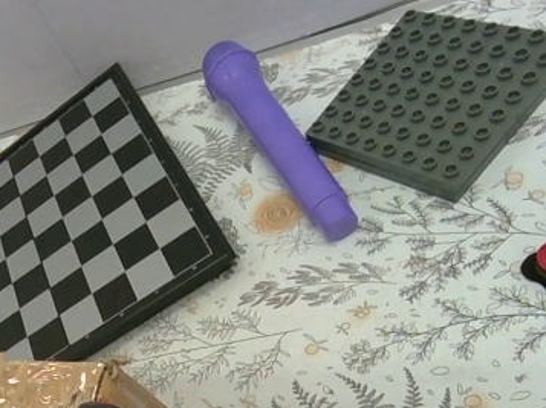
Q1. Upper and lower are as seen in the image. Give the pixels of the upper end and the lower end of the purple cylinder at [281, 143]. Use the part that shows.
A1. [211, 48] and [349, 234]

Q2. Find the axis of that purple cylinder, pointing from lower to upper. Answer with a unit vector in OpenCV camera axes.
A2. x=-0.45, y=-0.66, z=0.61

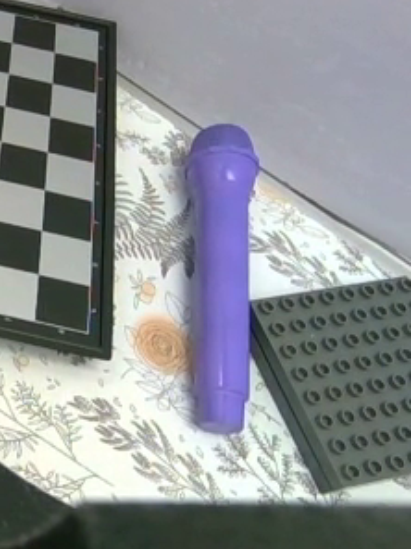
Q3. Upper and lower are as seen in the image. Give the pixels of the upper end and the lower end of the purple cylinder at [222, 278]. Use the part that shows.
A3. [224, 124] and [219, 432]

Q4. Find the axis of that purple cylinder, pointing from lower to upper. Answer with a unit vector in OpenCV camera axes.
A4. x=0.02, y=-0.87, z=0.49

